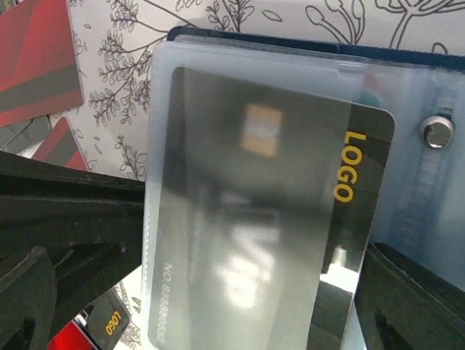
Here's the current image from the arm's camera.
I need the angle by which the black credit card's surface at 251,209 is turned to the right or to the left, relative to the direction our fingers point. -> Left by 34°.
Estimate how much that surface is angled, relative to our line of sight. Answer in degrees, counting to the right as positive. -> -30
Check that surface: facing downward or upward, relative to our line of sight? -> Down.
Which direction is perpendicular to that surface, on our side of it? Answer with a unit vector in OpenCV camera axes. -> [-0.51, 0.25, -0.82]
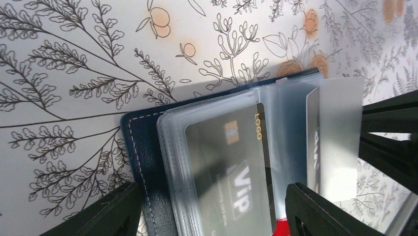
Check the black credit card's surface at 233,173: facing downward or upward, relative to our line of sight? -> Down.
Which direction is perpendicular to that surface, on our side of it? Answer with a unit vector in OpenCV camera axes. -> [0.58, 0.08, -0.81]
